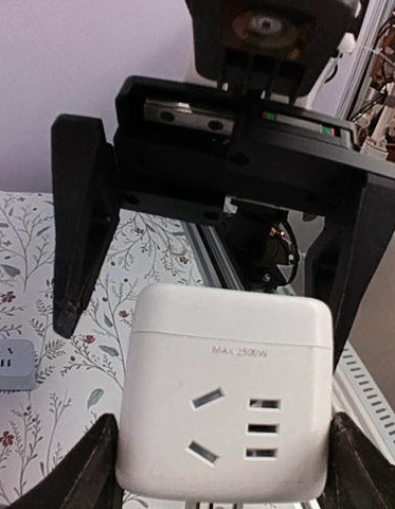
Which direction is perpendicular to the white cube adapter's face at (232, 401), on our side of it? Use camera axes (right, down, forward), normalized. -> [0.04, -0.38, -0.92]
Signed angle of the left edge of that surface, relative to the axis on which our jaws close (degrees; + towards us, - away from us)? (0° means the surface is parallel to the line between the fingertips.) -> 6
